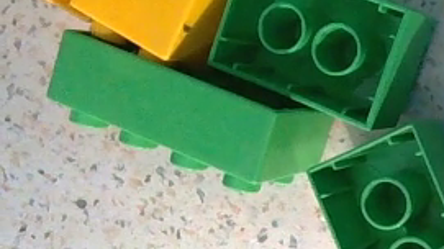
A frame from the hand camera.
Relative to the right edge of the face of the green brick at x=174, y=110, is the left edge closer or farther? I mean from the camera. Farther
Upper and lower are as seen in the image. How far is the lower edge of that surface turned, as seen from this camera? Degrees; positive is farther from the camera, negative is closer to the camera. 2
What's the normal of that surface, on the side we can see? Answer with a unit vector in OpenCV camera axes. (-0.58, 0.04, -0.81)
